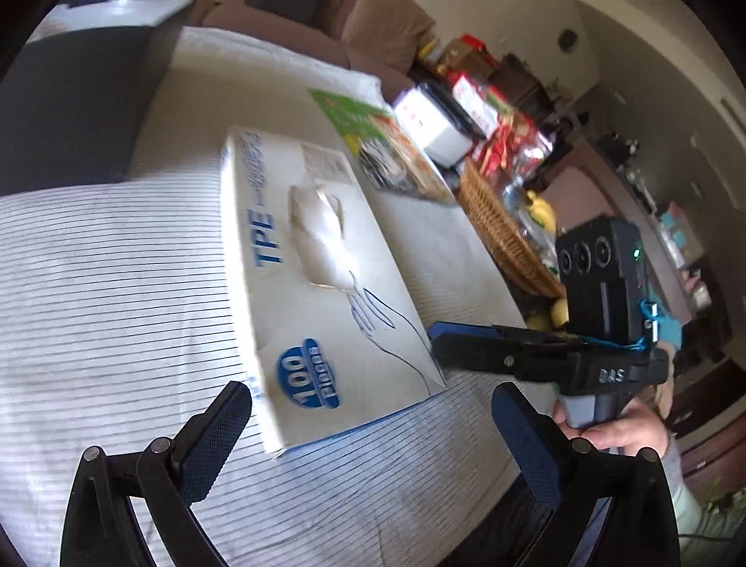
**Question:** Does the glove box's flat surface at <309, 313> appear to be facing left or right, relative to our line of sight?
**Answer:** right

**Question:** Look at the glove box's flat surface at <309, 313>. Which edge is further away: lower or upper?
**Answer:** the upper edge

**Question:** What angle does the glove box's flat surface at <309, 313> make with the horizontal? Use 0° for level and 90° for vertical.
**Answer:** 1°

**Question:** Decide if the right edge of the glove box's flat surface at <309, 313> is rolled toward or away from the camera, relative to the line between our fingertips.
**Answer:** away from the camera

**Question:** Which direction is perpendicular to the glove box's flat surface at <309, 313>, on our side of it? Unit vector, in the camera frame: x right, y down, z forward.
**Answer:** (0.58, -0.52, -0.63)

